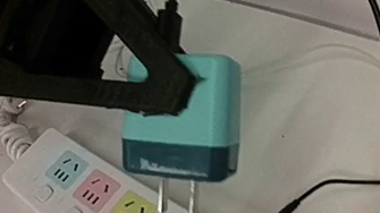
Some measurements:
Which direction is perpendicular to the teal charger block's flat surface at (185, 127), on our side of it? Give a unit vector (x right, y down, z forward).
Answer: (-0.25, 0.01, -0.97)
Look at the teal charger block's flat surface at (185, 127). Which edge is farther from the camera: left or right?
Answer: left
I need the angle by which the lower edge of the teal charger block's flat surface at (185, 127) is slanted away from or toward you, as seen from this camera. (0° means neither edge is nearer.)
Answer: 4 deg away
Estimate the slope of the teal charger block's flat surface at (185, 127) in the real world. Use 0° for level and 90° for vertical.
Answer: 43 deg
